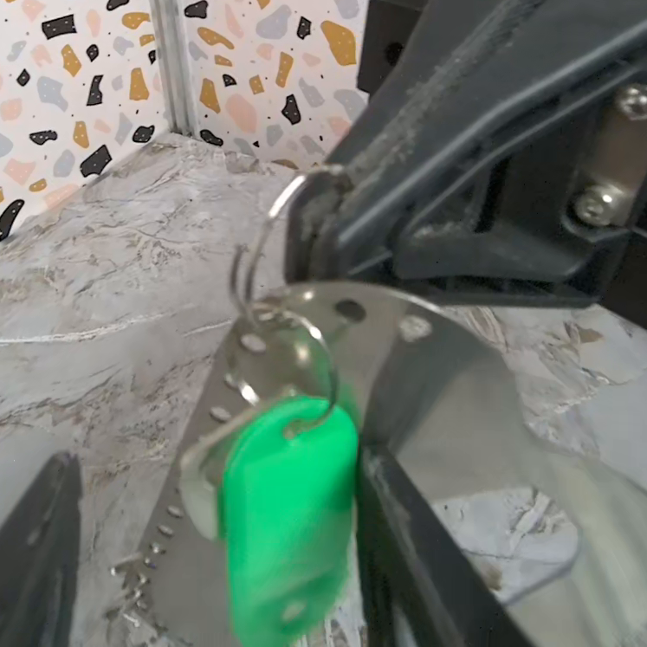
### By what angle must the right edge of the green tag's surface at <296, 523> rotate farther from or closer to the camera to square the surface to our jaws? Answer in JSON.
{"turn": "closer", "degrees": 13}

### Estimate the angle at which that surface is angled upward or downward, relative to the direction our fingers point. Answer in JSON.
{"direction": "up", "degrees": 12}

